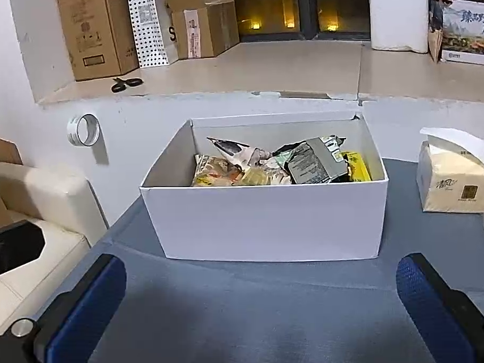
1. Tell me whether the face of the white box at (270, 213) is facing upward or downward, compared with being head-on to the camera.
Downward.
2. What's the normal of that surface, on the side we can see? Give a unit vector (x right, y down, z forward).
[-0.15, 0.56, -0.81]
